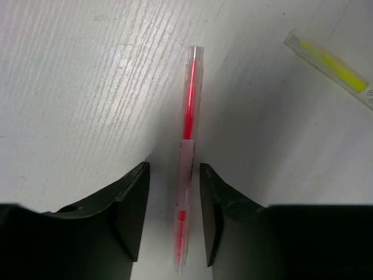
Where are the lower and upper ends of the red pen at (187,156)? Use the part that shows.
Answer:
(178,272) and (194,46)
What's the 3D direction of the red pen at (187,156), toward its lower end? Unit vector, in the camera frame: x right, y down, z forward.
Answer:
(-0.07, 0.97, 0.25)
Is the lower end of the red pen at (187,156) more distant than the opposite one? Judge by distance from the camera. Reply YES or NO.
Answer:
YES
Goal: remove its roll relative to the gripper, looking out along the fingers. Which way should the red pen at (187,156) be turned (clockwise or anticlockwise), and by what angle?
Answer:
Turn it anticlockwise by 5°
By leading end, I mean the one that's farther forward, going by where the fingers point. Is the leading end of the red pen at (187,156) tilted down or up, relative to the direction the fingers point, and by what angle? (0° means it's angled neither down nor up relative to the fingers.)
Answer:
Up by 54°
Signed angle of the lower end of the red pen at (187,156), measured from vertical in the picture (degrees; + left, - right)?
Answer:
4
